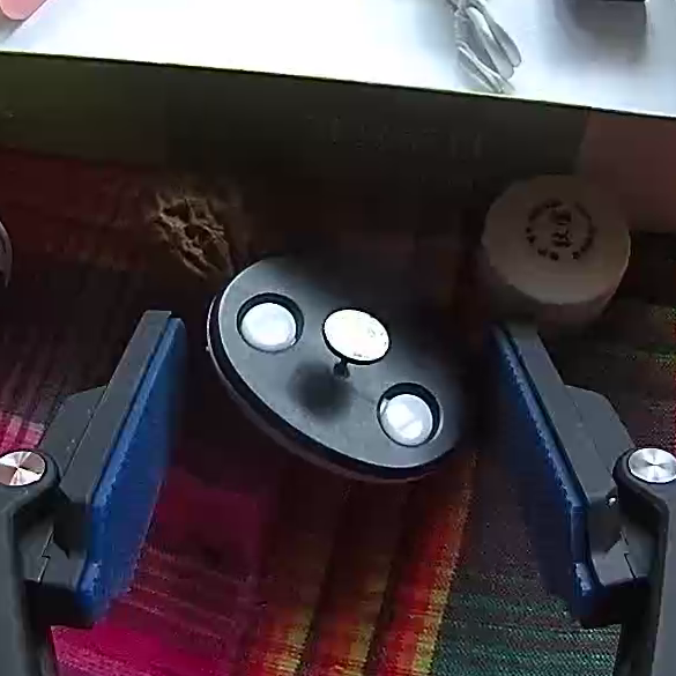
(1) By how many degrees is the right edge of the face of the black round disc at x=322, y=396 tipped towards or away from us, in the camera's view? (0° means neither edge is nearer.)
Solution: away by 19 degrees
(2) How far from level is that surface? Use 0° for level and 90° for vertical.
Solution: 24 degrees
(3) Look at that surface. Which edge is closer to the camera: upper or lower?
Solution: lower
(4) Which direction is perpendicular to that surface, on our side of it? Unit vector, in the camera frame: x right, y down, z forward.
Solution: (0.32, -0.48, -0.81)
